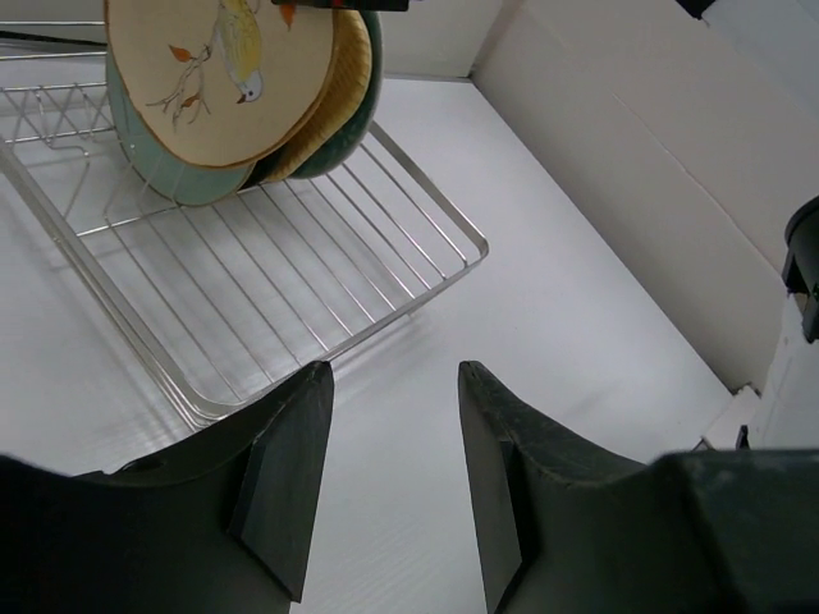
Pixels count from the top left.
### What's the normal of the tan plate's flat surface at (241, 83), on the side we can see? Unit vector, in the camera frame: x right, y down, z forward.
(-0.39, 0.20, -0.90)

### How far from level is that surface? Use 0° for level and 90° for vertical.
69°

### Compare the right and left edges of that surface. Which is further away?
Left

